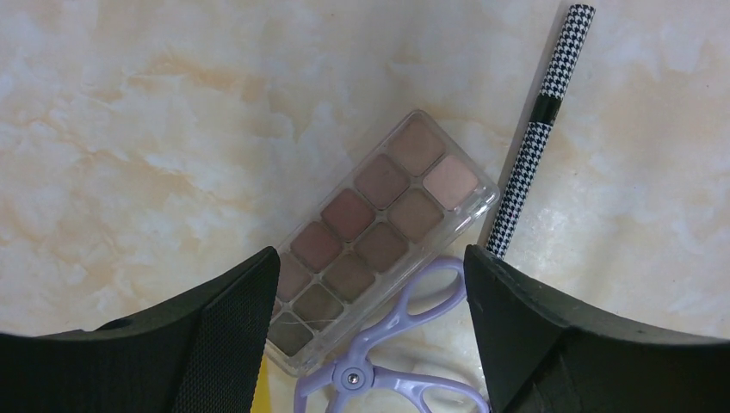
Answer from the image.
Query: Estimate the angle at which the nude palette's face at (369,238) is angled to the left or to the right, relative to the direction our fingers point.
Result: to the left by 4 degrees
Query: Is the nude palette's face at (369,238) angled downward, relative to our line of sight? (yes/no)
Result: yes
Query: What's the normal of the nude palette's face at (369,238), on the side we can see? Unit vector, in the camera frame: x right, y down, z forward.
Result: x=-0.06, y=0.18, z=-0.98
